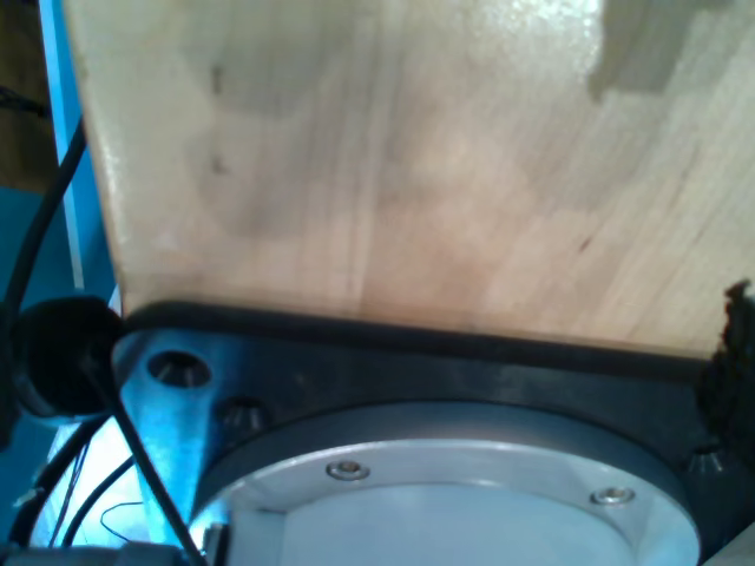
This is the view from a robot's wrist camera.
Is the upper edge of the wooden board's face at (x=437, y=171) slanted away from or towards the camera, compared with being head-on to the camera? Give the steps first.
Normal (right, down, forward): (-0.02, 0.71, -0.70)
Result: Towards.
